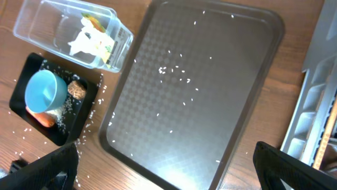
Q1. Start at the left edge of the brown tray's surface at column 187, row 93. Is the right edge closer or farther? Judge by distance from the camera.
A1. closer

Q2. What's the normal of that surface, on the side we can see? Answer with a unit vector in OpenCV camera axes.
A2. (-0.33, -0.12, -0.94)

